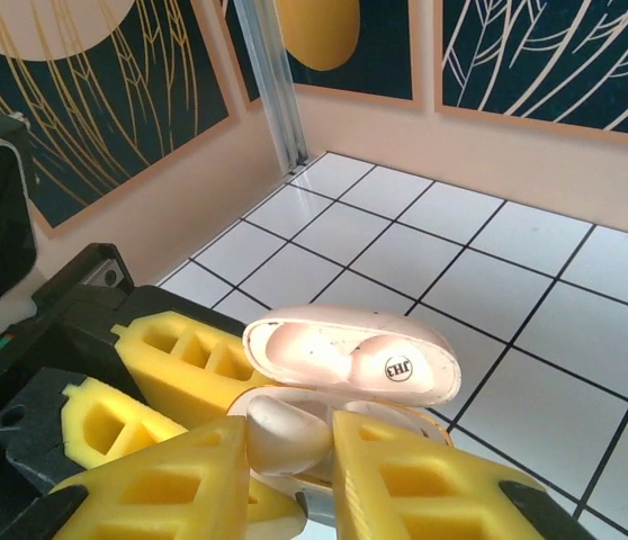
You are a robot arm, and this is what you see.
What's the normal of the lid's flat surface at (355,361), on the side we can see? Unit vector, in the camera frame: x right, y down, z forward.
(-0.23, 0.18, -0.96)
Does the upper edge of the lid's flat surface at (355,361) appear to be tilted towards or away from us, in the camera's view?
Towards us
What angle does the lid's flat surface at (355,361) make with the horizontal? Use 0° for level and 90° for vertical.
55 degrees
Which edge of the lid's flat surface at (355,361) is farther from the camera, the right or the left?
The left edge
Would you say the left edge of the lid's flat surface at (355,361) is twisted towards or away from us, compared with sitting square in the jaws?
Away from us
